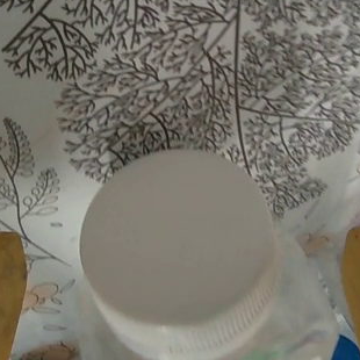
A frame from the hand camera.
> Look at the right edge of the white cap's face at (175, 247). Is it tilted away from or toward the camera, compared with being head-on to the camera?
toward the camera
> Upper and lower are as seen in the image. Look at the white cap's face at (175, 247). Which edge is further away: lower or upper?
the upper edge
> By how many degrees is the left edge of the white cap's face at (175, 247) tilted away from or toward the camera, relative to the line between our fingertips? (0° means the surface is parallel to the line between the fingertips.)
away from the camera by 7°
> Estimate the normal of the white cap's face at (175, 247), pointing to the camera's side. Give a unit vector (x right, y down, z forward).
(-0.14, -0.51, -0.85)
